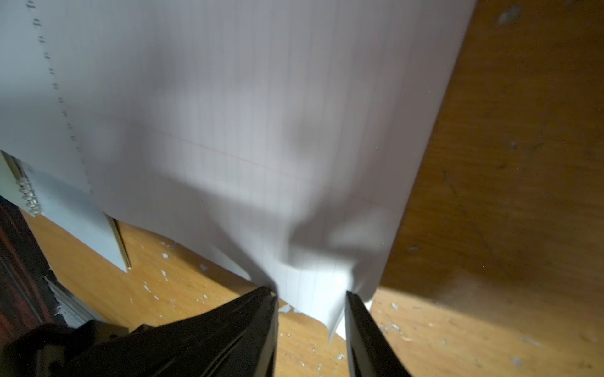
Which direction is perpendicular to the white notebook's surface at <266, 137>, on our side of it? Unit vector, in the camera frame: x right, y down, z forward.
(-0.35, 0.44, -0.83)
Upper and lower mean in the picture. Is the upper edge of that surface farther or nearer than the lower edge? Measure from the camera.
nearer
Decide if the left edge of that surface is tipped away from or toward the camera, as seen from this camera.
away from the camera
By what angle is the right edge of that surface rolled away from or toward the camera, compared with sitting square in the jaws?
20° toward the camera
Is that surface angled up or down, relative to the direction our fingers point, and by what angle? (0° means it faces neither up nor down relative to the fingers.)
1° down
